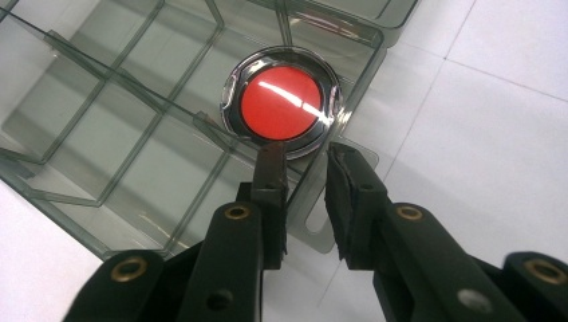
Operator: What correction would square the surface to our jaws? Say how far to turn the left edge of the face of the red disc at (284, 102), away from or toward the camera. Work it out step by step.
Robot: Normal (right, down, forward): [-0.15, -0.24, -0.96]
Line between the fingertips: [1.00, 0.01, 0.01]
Result: turn it toward the camera by 9 deg
